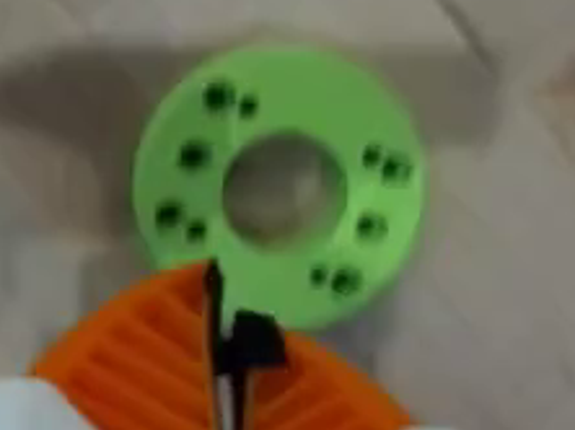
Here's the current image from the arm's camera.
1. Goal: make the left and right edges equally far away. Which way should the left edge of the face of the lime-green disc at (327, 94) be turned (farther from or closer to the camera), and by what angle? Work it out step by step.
Normal (right, down, forward): (0.19, 0.13, -0.97)
Result: Turn it farther from the camera by 13°
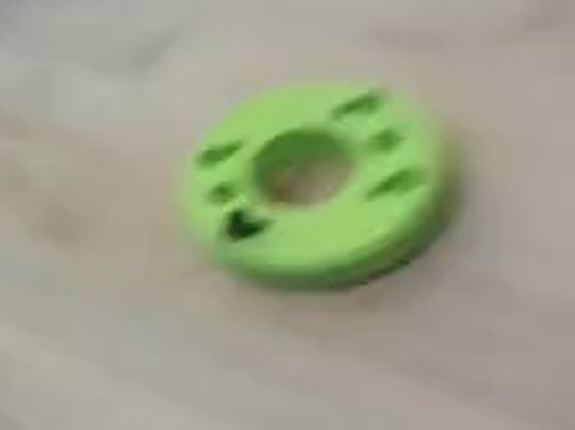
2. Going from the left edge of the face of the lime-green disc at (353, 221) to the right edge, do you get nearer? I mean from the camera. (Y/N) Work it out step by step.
Normal (right, down, forward): (-0.22, -0.52, -0.83)
Result: Y
